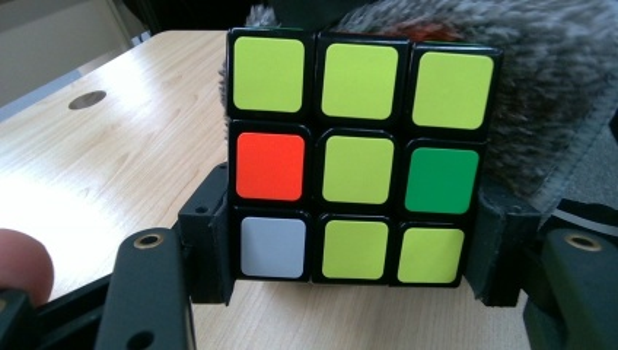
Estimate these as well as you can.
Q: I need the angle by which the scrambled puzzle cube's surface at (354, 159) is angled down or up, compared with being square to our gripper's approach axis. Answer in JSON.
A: {"direction": "up", "degrees": 5}
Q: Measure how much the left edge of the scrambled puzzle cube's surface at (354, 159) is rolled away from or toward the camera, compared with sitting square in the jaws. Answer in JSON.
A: {"direction": "none", "degrees": 0}
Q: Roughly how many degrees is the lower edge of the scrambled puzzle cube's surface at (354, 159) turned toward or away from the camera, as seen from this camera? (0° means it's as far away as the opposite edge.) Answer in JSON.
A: {"direction": "away", "degrees": 11}
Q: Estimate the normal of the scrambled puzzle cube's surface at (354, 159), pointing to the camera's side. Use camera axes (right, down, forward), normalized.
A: (-0.01, 0.24, -0.97)
